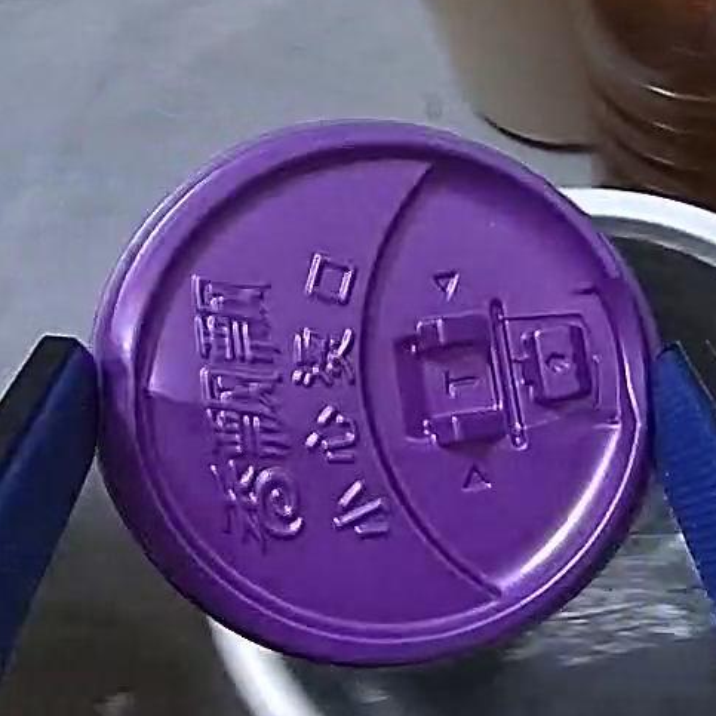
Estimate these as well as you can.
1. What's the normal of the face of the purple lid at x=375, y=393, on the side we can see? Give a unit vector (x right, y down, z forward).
(0.09, -0.13, -0.99)
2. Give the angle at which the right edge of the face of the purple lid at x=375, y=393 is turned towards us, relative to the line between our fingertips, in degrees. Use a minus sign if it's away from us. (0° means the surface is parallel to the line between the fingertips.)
-6
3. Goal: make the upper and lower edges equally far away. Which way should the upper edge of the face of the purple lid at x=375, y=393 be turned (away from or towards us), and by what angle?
Turn it 5° towards us
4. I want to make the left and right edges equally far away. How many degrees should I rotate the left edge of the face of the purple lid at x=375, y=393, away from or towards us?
Turn it 6° away from us
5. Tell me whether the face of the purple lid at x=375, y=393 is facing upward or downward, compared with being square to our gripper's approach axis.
Up
